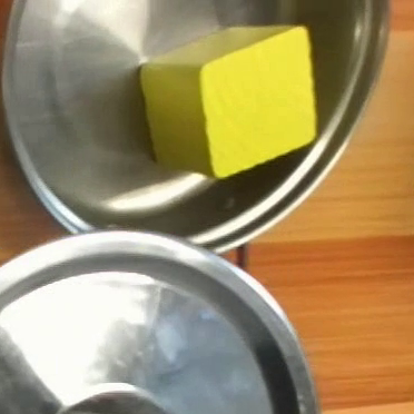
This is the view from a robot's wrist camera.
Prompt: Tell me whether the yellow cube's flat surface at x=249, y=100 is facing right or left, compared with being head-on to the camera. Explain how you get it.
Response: Normal (right, down, forward): (0.52, 0.24, -0.82)
Result: right

